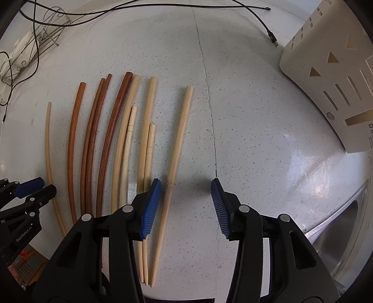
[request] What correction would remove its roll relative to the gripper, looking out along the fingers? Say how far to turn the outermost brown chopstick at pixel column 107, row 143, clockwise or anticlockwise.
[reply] turn it anticlockwise by 12 degrees
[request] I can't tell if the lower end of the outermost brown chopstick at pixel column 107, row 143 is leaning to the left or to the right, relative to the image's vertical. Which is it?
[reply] to the left
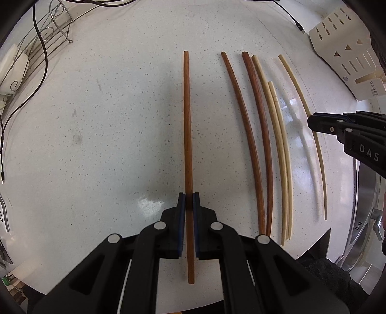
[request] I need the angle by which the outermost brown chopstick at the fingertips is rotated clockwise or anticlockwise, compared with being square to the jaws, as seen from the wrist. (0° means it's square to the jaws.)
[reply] anticlockwise by 2 degrees
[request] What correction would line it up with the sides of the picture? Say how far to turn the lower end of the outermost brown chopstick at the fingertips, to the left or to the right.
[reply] turn it to the left by 1 degree
